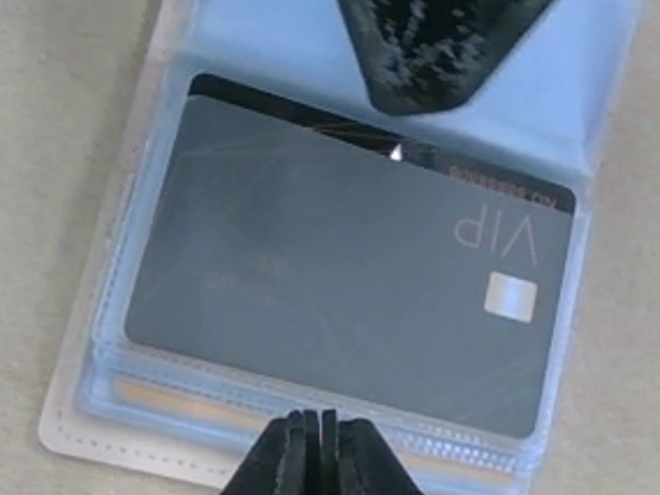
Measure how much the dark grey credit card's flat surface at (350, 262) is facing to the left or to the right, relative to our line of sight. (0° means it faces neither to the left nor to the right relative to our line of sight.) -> 18° to the right
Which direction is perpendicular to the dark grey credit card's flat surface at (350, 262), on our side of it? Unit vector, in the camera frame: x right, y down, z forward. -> [0.29, -0.10, -0.95]
